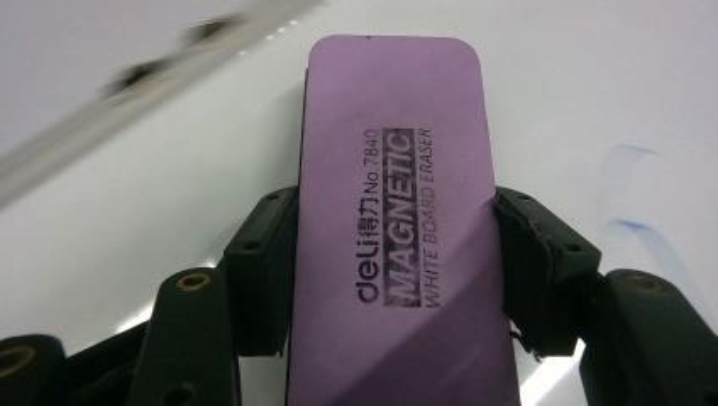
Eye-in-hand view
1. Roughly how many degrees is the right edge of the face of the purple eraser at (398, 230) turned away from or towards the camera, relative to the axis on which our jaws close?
Away by 2°
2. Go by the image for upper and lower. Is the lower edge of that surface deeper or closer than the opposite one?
Closer
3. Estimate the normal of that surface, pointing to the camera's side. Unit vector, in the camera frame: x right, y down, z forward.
[0.03, -0.30, -0.95]
